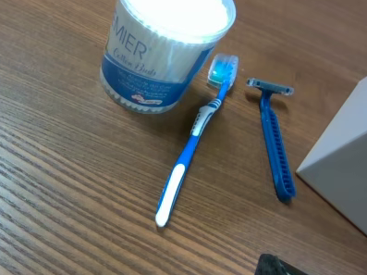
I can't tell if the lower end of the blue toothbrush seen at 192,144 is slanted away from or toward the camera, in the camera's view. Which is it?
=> Toward.
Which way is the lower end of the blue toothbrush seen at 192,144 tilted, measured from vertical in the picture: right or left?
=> Left.
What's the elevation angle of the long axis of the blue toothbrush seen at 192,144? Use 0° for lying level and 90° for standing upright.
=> 0°.
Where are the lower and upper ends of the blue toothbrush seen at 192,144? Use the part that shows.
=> 154,225 and 233,55
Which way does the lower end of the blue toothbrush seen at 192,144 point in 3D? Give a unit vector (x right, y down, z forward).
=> (-0.32, 0.68, -0.66)
